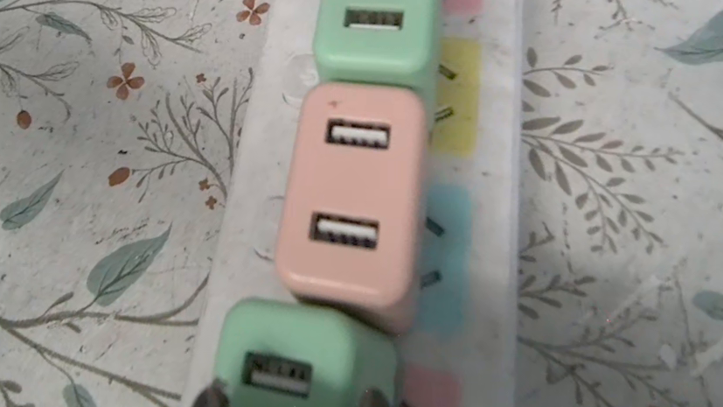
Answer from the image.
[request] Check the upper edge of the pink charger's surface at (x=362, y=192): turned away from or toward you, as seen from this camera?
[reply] Away.
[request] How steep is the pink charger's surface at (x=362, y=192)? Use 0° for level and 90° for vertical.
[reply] 0 degrees.
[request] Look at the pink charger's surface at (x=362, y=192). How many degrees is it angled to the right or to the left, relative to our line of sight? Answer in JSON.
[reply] {"direction": "left", "degrees": 6}
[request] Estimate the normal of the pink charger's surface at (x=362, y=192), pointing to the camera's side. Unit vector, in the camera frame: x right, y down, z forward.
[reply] [-0.10, -0.27, -0.96]
